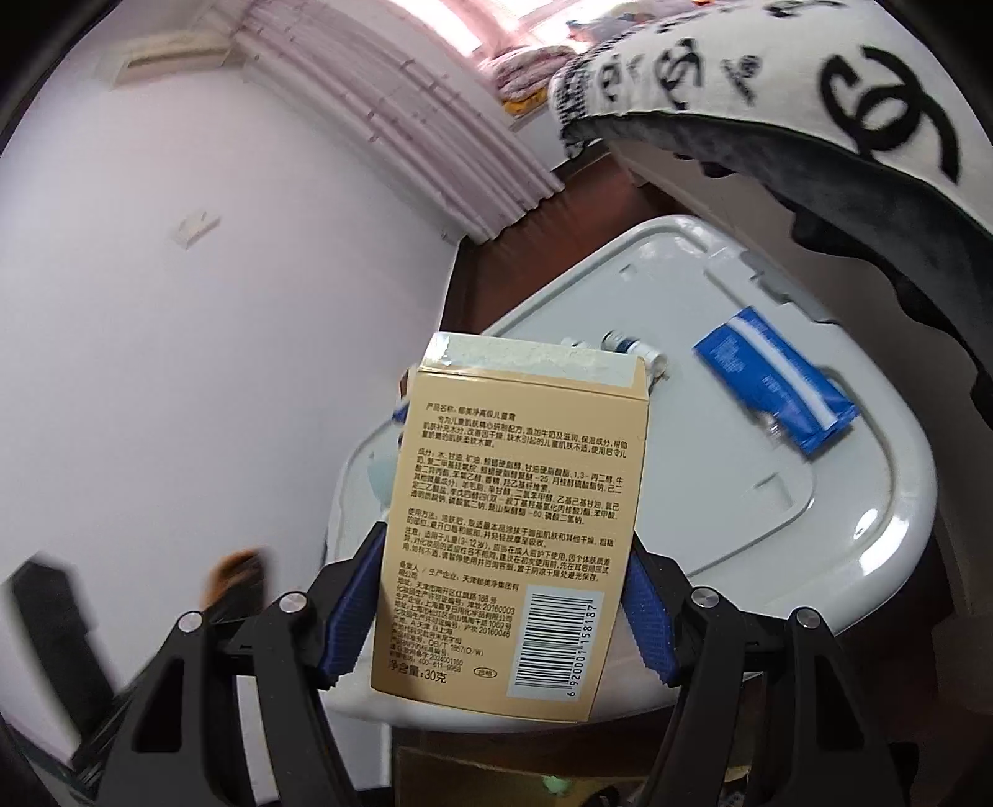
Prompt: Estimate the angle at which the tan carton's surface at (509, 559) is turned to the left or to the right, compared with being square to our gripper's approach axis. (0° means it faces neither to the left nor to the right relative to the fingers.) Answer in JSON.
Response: {"direction": "left", "degrees": 3}

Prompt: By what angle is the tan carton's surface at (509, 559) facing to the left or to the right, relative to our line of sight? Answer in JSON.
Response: {"direction": "left", "degrees": 2}

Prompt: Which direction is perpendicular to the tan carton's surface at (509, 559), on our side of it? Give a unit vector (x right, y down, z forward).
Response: [-0.06, -0.19, -0.98]

